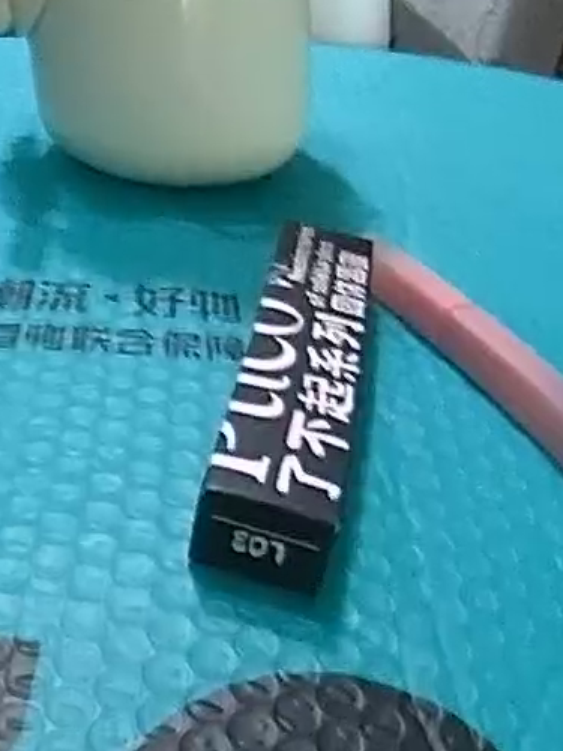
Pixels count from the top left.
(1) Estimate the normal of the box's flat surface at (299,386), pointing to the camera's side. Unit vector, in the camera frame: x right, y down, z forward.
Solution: [0.13, -0.83, -0.55]
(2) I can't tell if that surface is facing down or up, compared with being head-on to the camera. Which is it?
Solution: Up
